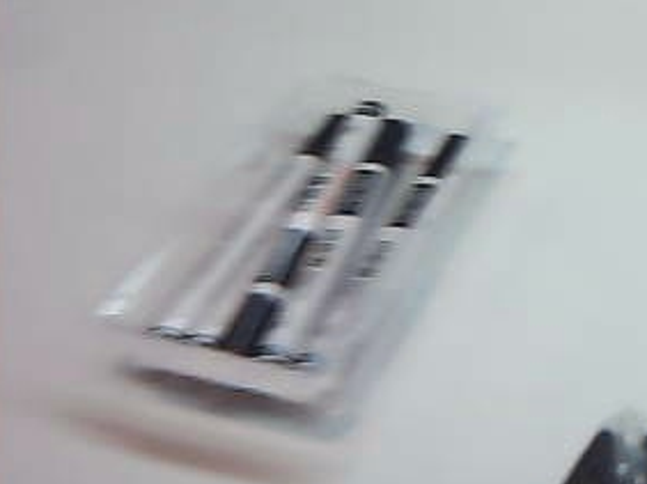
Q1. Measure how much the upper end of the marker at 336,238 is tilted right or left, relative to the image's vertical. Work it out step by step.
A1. Ends: upper 406,123; lower 259,363
Result: Right by 31°.

